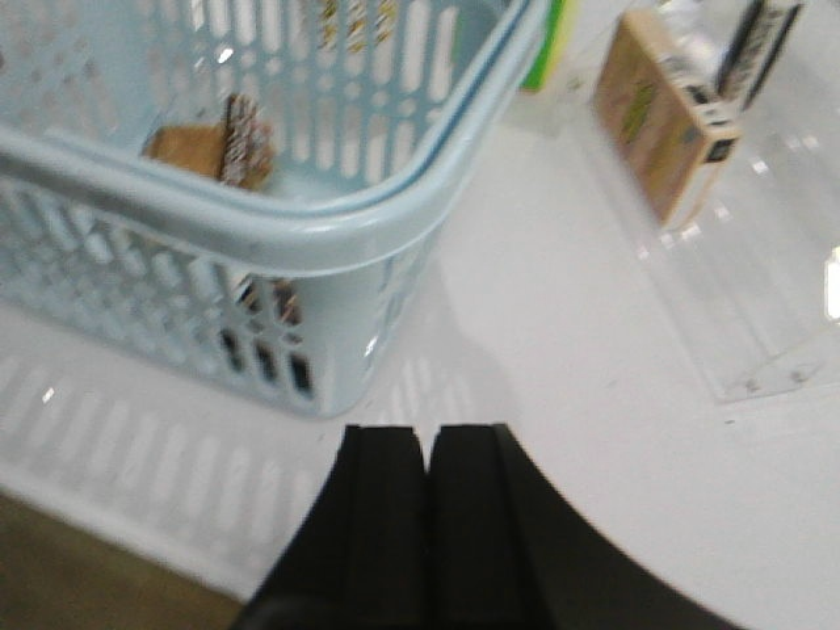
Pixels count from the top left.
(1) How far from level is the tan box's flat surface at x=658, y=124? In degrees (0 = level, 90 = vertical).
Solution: 87°
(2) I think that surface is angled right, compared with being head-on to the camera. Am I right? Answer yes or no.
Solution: no
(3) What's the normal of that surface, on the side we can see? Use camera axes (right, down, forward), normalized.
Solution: [-0.98, 0.08, -0.20]
